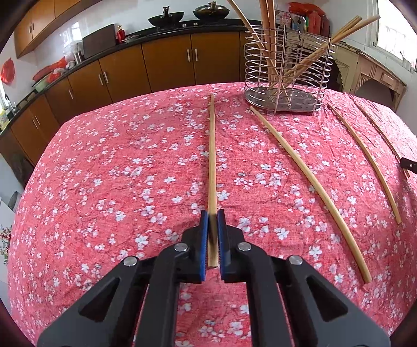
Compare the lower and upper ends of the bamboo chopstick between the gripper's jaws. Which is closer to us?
lower
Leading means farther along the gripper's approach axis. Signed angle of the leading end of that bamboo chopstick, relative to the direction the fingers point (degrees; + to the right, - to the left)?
0
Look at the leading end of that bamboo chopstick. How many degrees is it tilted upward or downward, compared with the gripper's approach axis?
up by 36°
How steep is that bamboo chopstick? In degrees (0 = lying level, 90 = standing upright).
0°
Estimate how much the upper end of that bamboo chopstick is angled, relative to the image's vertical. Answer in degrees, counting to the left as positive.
0
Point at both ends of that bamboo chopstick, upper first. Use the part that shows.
x=212, y=94 and x=212, y=267
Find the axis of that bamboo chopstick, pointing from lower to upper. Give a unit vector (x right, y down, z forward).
x=0.01, y=-0.78, z=0.63
